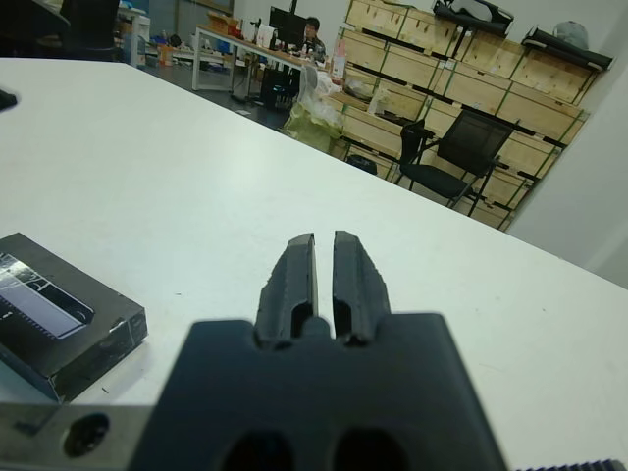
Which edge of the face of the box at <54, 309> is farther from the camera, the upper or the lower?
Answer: Upper
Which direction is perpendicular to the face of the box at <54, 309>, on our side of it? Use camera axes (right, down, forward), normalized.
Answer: [0.25, -0.81, -0.53]
